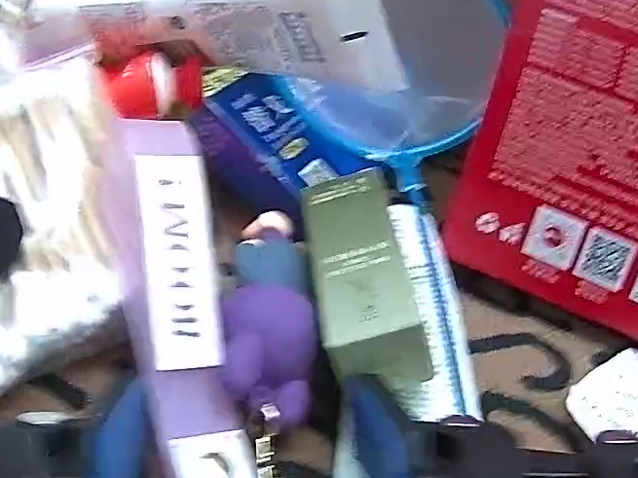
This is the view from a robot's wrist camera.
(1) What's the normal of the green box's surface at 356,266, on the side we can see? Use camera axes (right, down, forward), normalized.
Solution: x=-0.18, y=-0.73, z=-0.66
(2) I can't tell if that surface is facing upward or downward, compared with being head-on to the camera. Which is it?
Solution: up
